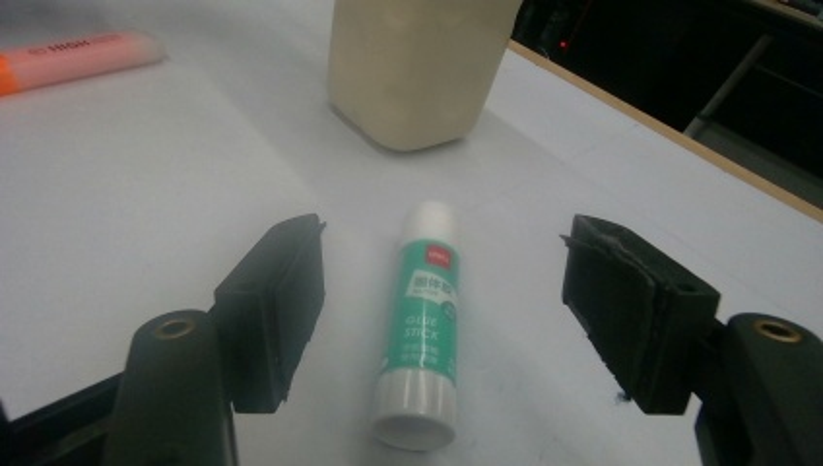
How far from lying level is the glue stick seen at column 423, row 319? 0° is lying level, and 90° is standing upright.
4 degrees
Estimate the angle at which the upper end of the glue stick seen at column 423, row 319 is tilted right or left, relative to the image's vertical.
5 degrees right
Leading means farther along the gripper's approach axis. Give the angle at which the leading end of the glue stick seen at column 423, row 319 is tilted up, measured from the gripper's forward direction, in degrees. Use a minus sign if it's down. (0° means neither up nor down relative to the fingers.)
28
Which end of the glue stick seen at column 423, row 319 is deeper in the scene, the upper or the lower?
the upper end
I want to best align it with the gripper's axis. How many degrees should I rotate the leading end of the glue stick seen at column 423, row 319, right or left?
turn it 6 degrees left
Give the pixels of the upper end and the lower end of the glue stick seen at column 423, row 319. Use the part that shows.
column 433, row 202 and column 413, row 450
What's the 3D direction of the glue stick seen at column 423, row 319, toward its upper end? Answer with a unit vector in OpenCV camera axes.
(0.09, -0.72, 0.69)
